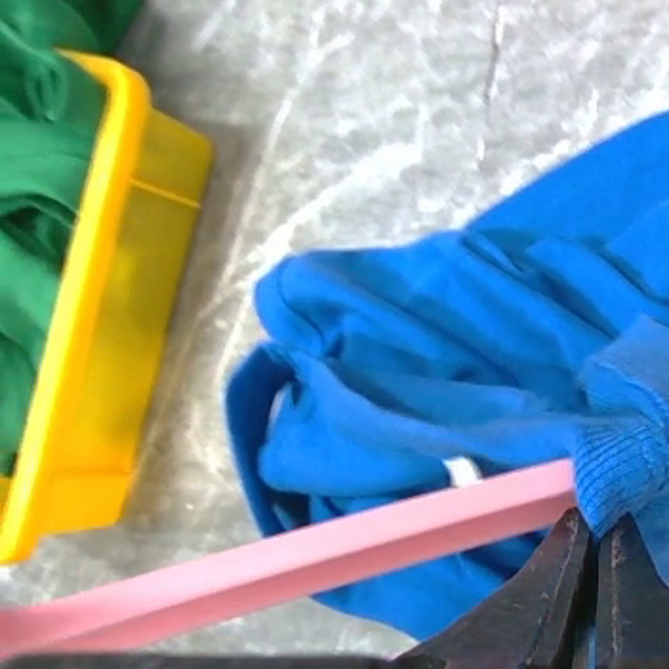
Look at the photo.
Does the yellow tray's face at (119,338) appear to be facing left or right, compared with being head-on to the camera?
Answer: right
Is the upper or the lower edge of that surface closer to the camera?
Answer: upper
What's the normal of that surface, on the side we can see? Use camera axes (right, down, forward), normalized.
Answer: (0.84, 0.26, -0.48)
